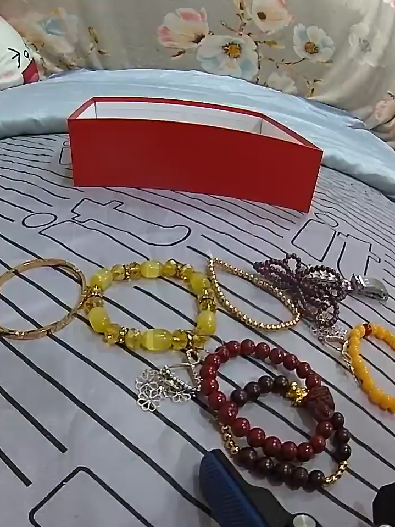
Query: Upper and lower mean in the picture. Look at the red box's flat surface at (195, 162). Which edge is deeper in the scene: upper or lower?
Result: The lower edge
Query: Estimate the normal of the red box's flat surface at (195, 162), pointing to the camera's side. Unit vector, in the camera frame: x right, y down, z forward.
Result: x=0.09, y=0.58, z=-0.81
